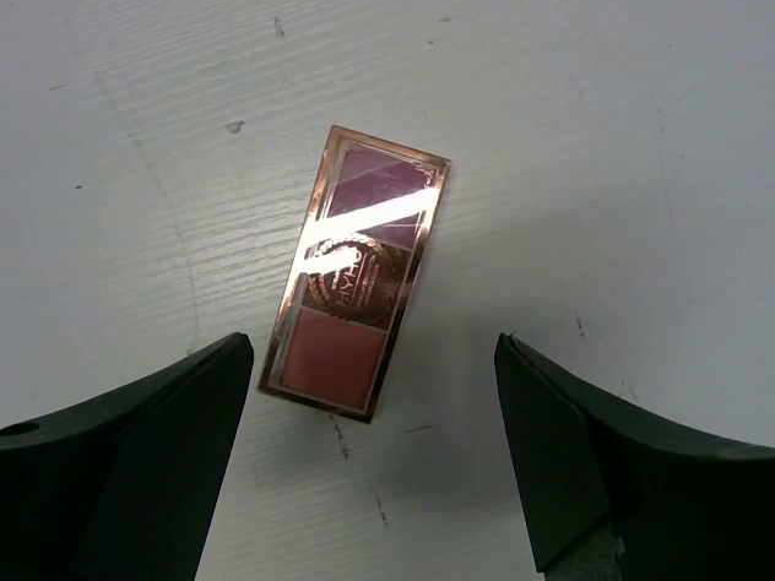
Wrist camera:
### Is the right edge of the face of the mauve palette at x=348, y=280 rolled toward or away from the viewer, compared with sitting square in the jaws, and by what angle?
Toward by 1 deg.

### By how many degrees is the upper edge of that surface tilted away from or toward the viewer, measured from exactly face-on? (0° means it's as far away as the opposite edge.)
Toward by 3 deg.

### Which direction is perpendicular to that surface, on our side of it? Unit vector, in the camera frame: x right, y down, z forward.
(-0.02, 0.08, -1.00)

